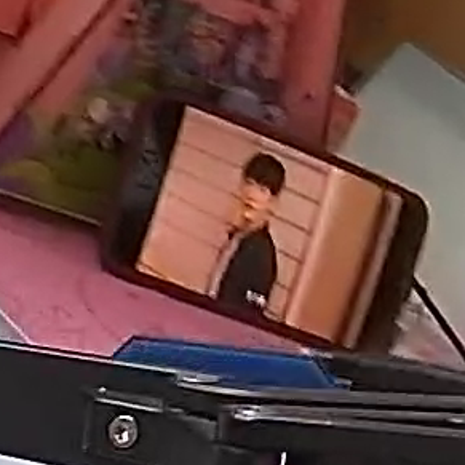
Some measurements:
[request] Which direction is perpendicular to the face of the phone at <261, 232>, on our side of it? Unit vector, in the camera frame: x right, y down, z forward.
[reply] [0.43, 0.14, -0.89]
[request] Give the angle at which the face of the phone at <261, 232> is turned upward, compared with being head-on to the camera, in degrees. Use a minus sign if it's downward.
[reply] -9
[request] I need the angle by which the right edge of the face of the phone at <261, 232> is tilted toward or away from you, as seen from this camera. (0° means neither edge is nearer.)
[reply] away by 27 degrees
